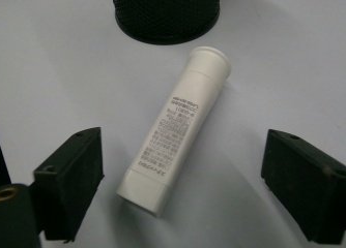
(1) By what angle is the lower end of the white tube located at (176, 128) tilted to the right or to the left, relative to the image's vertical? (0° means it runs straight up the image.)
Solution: Left by 29°
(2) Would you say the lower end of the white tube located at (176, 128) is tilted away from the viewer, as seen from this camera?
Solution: No
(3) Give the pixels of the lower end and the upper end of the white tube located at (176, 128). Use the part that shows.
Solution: (135, 204) and (218, 50)
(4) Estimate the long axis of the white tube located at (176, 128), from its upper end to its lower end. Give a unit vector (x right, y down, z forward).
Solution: (-0.44, 0.80, -0.40)
